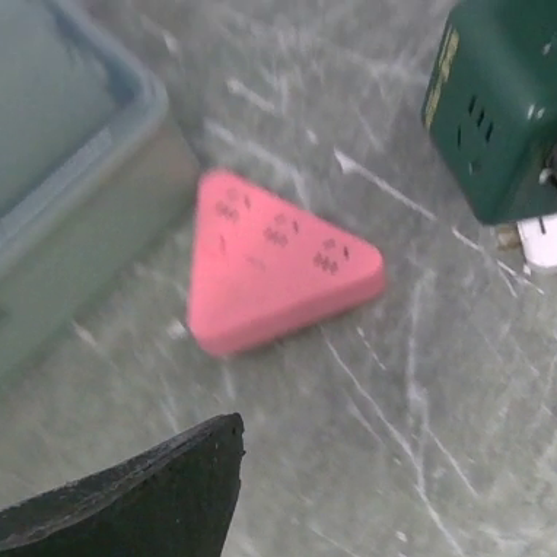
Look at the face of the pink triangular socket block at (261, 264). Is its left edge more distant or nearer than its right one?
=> More distant
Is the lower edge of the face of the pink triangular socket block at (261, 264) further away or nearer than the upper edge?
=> Nearer
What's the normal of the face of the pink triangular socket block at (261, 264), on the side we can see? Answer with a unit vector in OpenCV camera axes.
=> (-0.20, -0.50, -0.84)
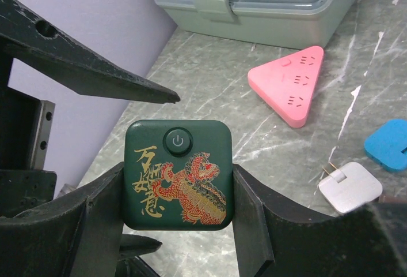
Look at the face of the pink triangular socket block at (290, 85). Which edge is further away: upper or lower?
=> Upper
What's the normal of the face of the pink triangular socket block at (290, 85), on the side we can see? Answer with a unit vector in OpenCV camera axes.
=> (-0.27, -0.39, -0.88)
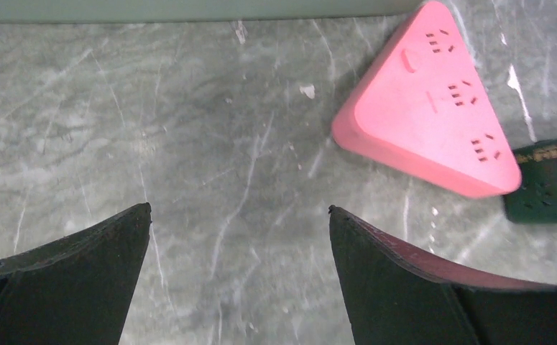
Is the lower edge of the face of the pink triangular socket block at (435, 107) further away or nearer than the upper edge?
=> Nearer
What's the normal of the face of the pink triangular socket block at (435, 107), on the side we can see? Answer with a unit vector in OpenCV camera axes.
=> (0.32, -0.21, -0.92)
